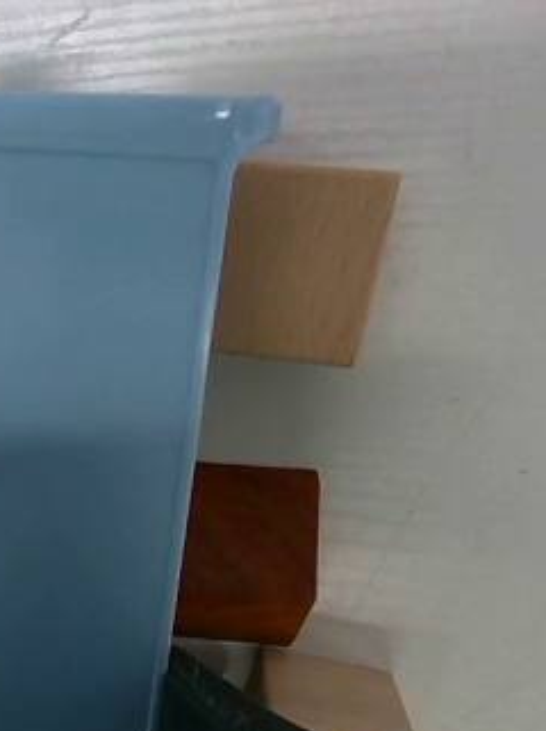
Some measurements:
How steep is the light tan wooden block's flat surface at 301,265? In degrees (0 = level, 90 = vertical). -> 5 degrees
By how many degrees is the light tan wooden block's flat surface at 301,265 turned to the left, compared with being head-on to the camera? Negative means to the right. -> -1
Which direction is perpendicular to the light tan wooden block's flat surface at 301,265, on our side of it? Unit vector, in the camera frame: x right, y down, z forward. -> (0.00, 0.22, -0.97)
